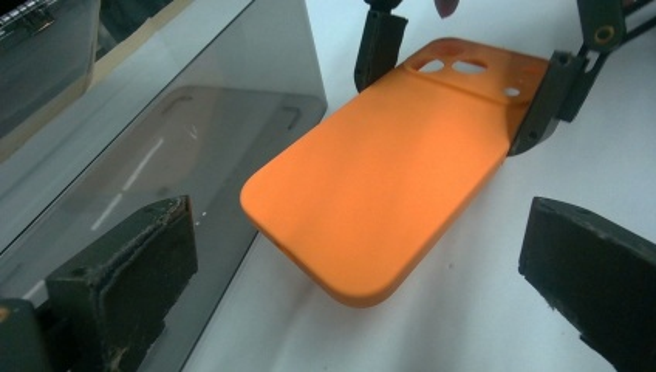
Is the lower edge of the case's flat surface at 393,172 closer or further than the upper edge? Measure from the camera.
closer

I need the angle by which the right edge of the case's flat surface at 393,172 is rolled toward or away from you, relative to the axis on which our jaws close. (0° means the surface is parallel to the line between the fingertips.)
toward by 10°

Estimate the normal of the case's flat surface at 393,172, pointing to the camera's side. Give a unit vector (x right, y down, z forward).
[-0.18, -0.62, -0.76]

